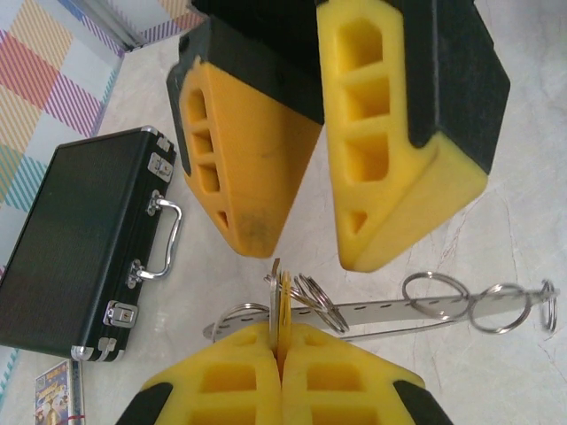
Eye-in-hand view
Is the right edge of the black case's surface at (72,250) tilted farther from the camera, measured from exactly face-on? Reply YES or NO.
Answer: NO
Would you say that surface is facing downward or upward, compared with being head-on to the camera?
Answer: Upward
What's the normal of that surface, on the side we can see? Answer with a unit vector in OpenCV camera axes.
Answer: (-0.39, -0.39, -0.84)
